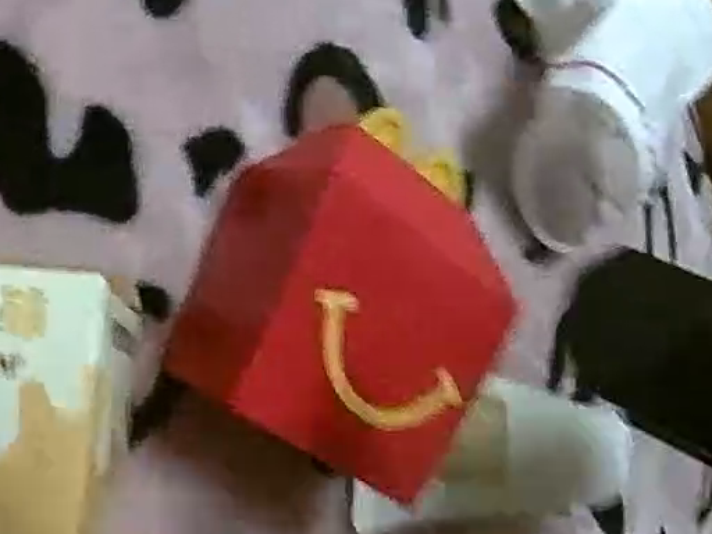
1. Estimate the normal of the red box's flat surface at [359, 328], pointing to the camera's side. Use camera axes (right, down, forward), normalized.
[0.53, 0.10, -0.85]
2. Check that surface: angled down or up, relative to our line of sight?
down
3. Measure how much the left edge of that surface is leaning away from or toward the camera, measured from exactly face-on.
toward the camera by 32°
